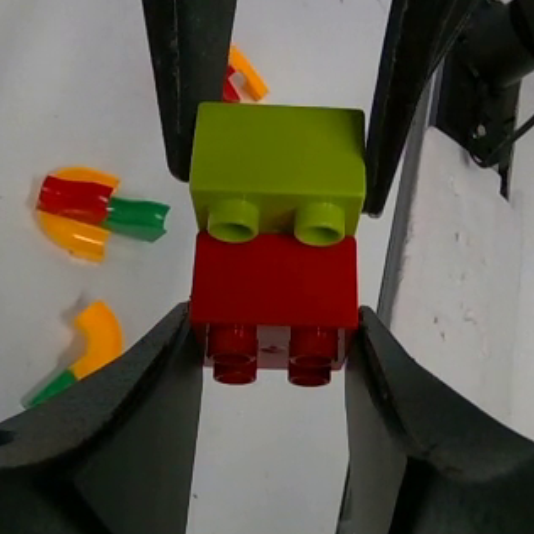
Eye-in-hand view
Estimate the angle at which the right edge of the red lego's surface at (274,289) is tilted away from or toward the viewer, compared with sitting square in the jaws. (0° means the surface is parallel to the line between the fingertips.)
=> 4 degrees away
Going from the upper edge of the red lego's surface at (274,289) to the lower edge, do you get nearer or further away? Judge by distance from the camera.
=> nearer
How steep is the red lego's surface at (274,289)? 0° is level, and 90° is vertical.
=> 32 degrees
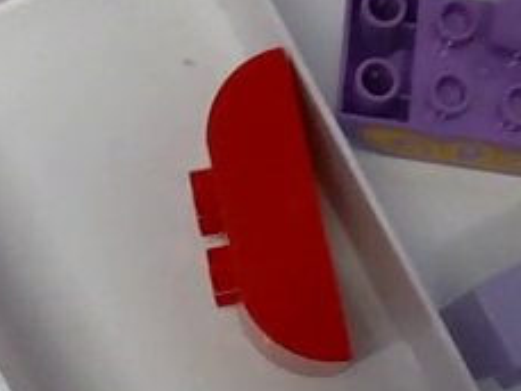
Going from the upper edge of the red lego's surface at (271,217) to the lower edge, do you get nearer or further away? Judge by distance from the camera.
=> nearer
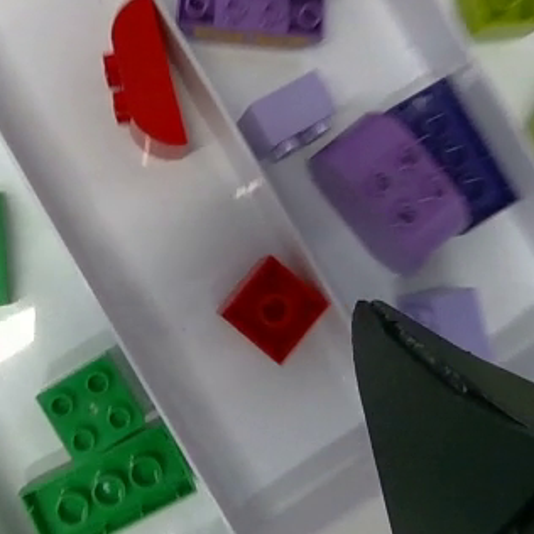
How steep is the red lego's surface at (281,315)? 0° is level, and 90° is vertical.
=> 3 degrees
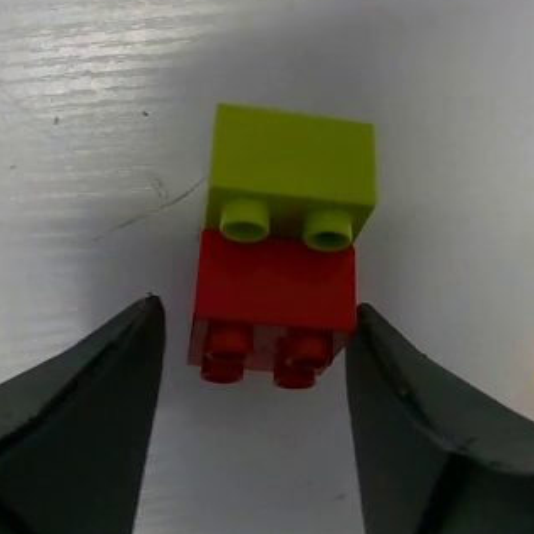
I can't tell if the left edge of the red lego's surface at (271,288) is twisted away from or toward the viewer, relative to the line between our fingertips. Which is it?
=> toward
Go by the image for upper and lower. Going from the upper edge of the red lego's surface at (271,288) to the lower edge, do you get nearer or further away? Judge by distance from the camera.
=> nearer
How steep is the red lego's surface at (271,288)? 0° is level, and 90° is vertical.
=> 34 degrees
